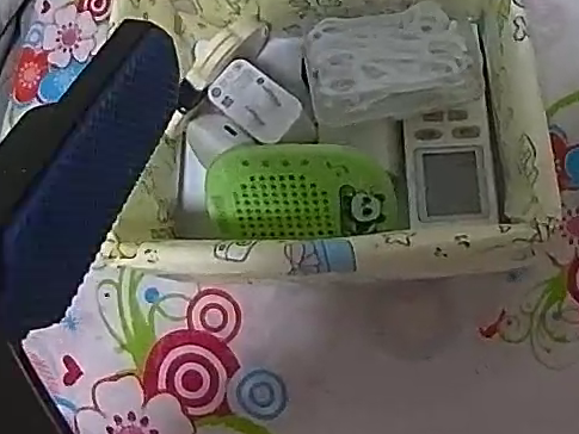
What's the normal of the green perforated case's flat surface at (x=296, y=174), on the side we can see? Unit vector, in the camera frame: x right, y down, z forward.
x=-0.09, y=0.57, z=-0.82
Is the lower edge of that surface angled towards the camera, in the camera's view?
No.
